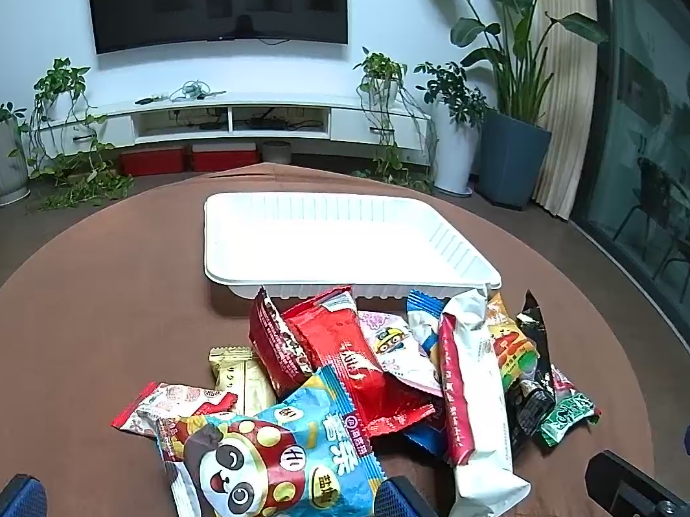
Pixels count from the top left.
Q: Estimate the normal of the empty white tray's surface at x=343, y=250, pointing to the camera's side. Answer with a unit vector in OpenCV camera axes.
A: x=0.16, y=-0.82, z=-0.54
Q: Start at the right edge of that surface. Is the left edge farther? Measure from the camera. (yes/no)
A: no
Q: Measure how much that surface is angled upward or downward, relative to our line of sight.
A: up by 58°
